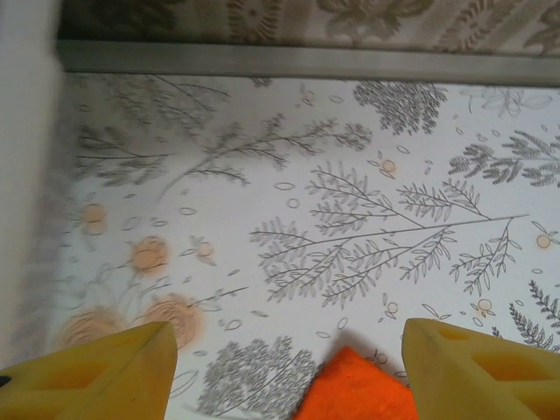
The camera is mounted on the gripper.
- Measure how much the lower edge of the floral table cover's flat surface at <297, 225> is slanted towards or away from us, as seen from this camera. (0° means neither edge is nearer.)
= Towards us by 6 degrees
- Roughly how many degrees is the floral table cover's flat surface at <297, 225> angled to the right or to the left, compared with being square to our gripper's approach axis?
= To the right by 8 degrees
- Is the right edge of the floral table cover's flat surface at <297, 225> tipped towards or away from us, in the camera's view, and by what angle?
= Away from us by 8 degrees
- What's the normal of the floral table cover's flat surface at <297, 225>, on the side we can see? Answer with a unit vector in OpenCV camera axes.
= (0.09, -0.15, -0.99)
